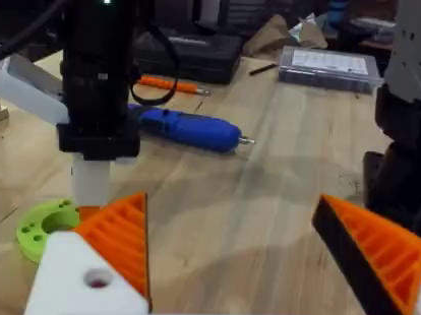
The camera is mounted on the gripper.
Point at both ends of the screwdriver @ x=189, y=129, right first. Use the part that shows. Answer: x=253, y=144 and x=127, y=115
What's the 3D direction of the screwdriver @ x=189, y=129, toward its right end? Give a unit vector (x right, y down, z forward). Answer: x=0.94, y=0.25, z=-0.22
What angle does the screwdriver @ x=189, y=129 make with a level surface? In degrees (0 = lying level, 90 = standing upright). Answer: 0 degrees.
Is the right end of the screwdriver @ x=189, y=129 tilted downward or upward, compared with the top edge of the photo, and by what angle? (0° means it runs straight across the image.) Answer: 13 degrees down.
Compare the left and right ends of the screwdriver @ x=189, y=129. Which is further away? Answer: Left.
